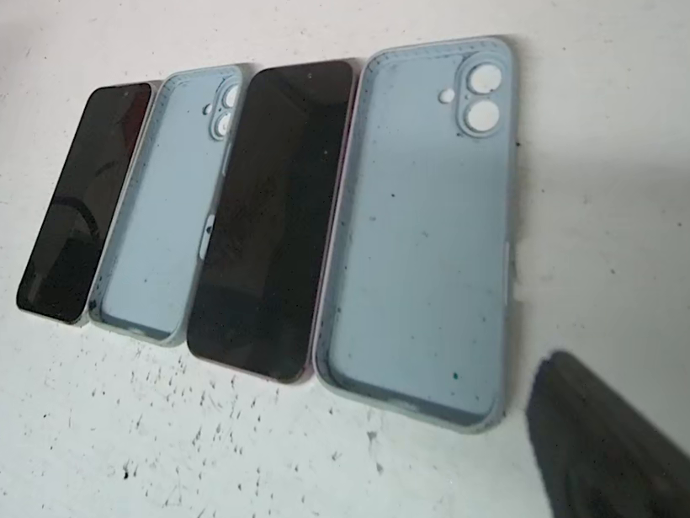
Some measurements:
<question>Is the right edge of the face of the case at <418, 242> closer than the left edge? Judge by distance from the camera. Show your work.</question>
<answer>Normal (right, down, forward): [-0.44, -0.27, -0.86]
Result: Yes</answer>
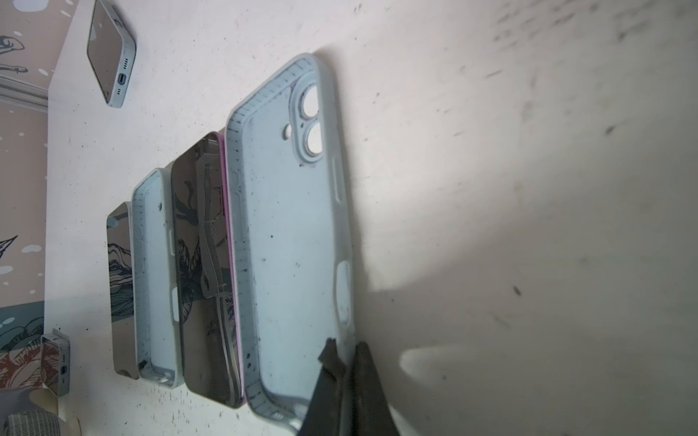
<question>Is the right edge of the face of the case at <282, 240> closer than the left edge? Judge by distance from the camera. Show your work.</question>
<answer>Normal (right, down, forward): [-0.53, -0.02, -0.85]
Result: Yes</answer>
